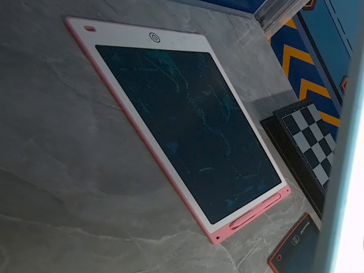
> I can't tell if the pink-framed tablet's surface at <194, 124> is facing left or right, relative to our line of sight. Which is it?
Right
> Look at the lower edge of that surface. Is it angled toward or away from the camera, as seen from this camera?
Toward
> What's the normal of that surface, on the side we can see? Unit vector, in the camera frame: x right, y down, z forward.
x=0.46, y=-0.46, z=-0.76
